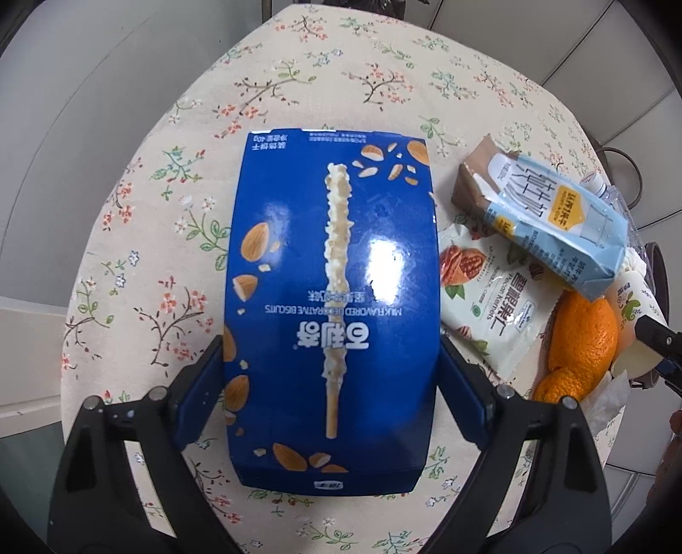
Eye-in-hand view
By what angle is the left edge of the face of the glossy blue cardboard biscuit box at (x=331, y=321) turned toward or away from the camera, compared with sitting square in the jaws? 0°
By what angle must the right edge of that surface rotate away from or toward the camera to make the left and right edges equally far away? turn it toward the camera by 1°
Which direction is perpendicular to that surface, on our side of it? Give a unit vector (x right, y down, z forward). x=0.05, y=-0.17, z=-0.98
